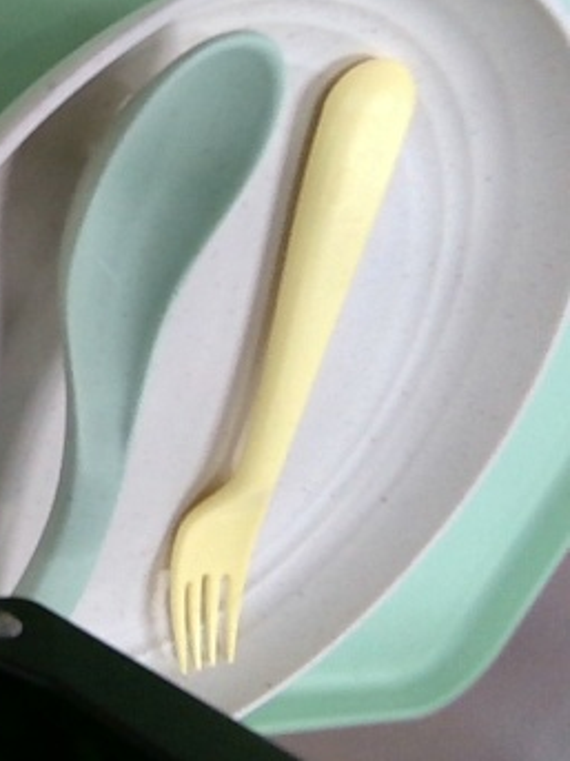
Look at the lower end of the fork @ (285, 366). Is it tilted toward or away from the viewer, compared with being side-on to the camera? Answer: Away from the viewer
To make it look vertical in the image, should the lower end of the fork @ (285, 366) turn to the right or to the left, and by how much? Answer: Turn it to the right by 19 deg
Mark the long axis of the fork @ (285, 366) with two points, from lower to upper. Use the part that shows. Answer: (178, 668) and (392, 60)
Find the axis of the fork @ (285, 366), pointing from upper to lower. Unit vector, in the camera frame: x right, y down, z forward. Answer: (-0.31, 0.87, 0.38)
